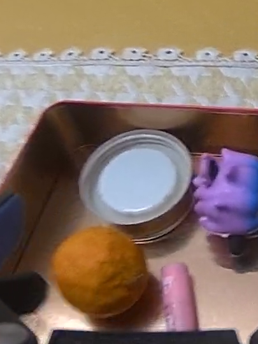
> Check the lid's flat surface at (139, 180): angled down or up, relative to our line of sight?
Up
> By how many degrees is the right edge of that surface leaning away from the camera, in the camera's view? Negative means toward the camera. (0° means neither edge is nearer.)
-20
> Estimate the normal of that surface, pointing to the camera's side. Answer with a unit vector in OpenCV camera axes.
(-0.30, -0.58, -0.76)
